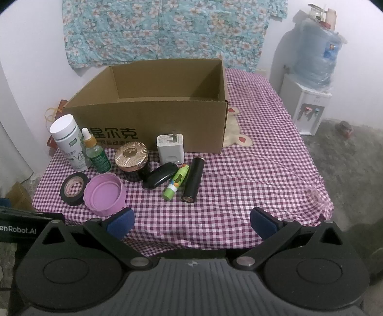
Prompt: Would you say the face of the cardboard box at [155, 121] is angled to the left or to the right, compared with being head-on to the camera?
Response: Left

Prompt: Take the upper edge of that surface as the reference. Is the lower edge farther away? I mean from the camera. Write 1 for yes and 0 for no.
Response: 1

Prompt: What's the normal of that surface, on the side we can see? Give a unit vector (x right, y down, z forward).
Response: [-0.10, 0.76, -0.65]

